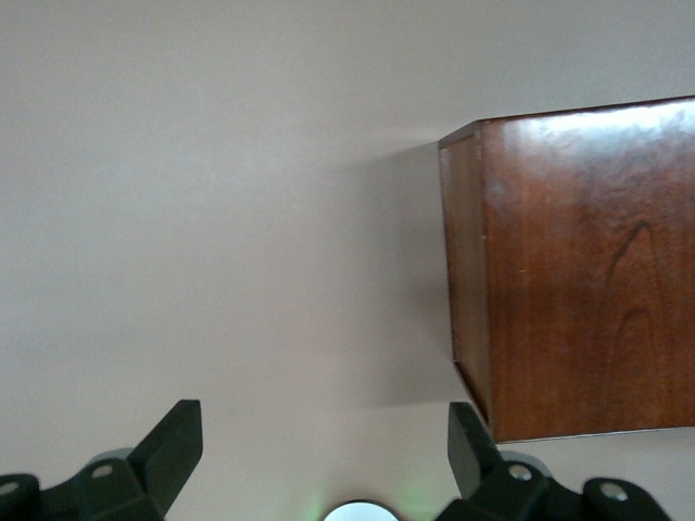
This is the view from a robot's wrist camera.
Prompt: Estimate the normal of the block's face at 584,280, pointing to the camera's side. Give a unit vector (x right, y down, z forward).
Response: (-0.04, 0.17, -0.98)

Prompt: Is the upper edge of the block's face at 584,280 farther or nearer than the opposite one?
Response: Nearer

